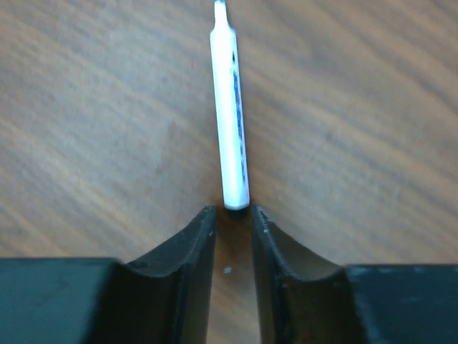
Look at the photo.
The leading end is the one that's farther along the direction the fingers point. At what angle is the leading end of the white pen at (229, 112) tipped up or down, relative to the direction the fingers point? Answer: 48 deg up
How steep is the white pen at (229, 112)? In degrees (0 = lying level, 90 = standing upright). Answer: 0 deg
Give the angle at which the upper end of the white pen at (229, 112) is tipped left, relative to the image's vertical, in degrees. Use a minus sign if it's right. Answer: 5
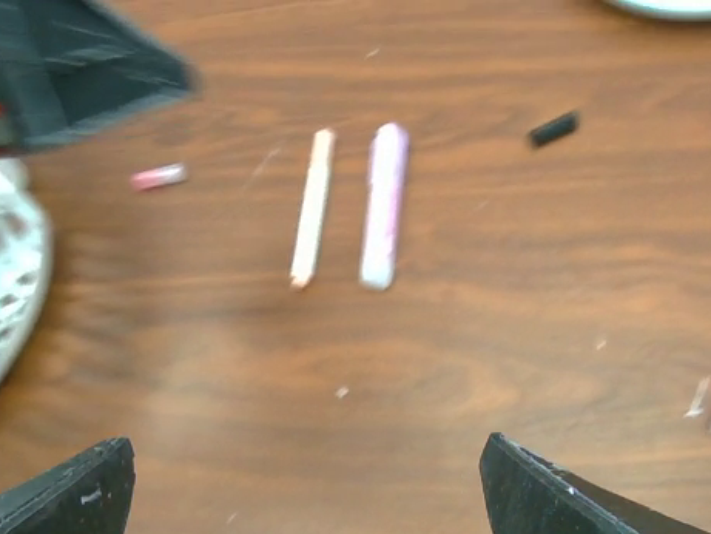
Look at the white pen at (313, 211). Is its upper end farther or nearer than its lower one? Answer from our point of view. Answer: farther
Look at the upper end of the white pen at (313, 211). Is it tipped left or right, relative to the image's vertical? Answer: right
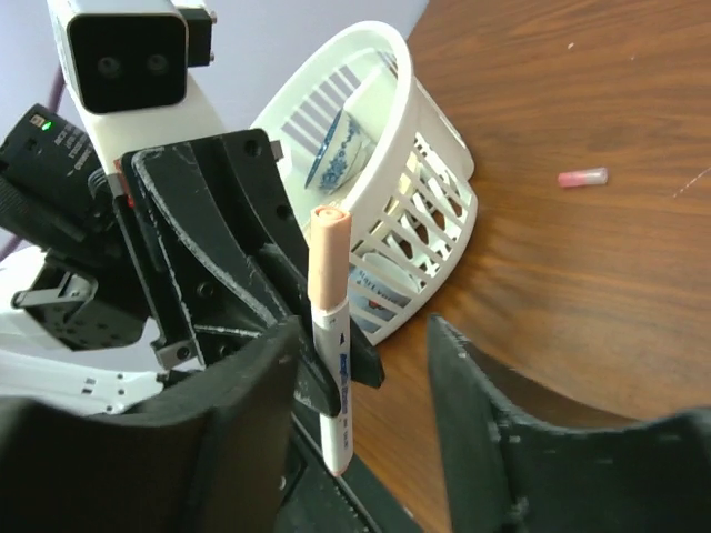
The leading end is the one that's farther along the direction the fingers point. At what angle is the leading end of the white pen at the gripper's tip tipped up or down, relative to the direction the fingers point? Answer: 69 deg up
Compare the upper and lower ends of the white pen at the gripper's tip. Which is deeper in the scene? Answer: the lower end
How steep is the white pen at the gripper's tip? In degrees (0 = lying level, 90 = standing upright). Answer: 43 deg
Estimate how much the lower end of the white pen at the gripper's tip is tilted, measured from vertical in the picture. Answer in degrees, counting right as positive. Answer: 4
